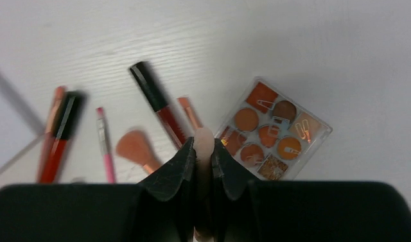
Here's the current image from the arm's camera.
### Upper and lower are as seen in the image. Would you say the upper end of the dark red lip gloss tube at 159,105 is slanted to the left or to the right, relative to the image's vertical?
Left

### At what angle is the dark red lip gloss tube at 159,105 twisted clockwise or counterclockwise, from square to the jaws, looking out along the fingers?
35 deg CCW

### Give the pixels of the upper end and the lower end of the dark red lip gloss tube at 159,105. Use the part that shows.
135,64 and 183,145

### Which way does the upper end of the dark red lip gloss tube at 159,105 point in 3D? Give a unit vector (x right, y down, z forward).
(-0.48, -0.85, -0.20)

